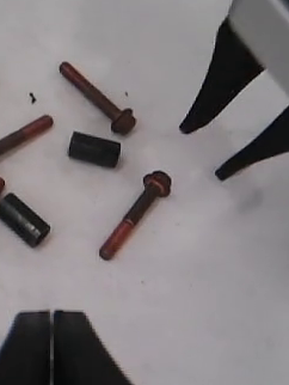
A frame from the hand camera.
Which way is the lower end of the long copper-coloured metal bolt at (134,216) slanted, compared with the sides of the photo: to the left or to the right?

Left.

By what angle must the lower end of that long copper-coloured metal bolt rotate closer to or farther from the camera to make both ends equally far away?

Turn it 32° farther from the camera.

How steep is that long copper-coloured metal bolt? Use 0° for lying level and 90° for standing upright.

1°.

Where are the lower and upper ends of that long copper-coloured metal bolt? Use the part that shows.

(103,258) and (166,173)

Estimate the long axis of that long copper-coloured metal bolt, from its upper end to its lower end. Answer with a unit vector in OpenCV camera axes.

[-0.50, 0.67, -0.56]

